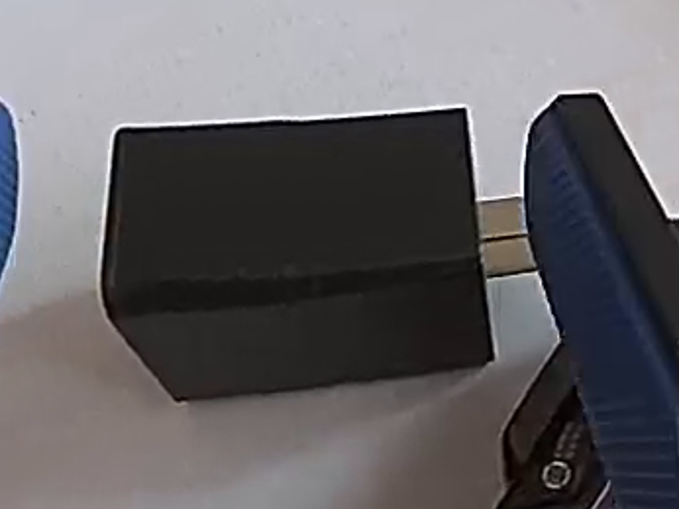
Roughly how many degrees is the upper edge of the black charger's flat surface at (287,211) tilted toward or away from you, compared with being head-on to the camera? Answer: away from me by 27 deg
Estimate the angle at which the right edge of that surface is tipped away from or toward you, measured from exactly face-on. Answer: toward me by 8 deg
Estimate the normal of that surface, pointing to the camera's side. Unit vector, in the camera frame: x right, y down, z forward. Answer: [-0.09, -0.42, -0.90]
